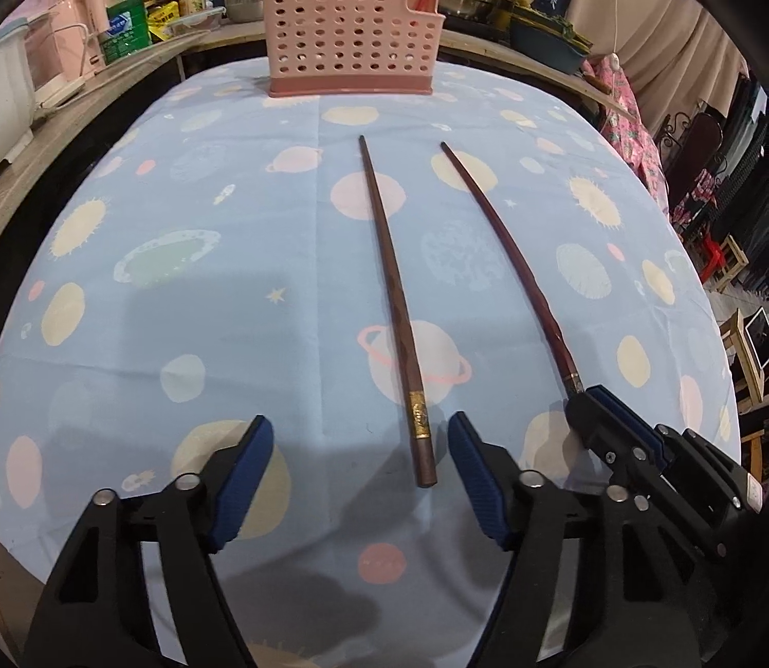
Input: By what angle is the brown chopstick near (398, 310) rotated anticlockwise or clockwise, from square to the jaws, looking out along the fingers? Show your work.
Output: Ends: upper (360, 135); lower (426, 487)
Axis, lower to upper (right, down, forward): x=-0.14, y=-0.90, z=0.42
Fingers: x=-0.09, y=-0.27, z=0.96
Result: anticlockwise by 8 deg
